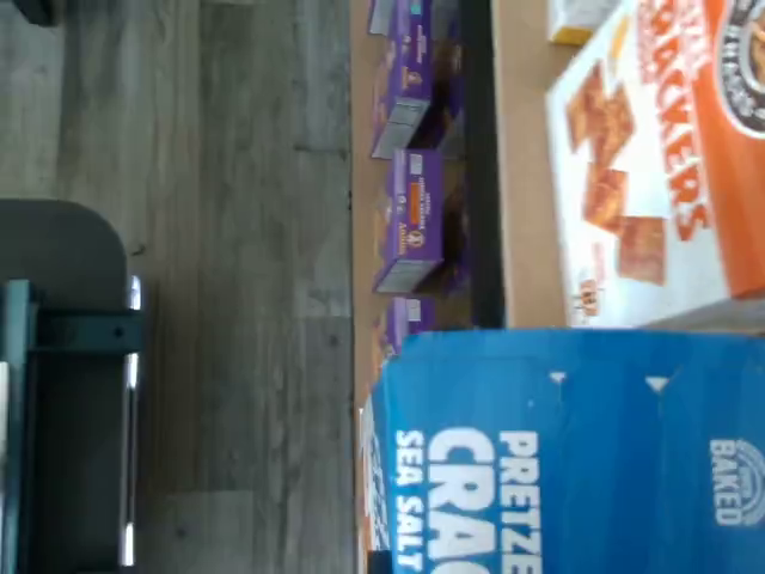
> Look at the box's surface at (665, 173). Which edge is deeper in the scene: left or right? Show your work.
Normal (right, down, forward): [-0.99, 0.04, -0.16]
Result: The left edge.
